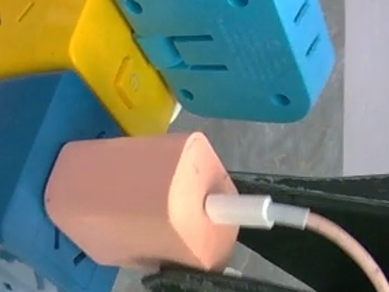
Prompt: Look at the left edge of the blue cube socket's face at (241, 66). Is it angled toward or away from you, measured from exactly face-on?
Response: away

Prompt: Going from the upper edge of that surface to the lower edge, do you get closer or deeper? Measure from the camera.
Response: deeper

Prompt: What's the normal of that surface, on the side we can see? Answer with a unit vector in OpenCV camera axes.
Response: (-0.40, 0.76, -0.51)

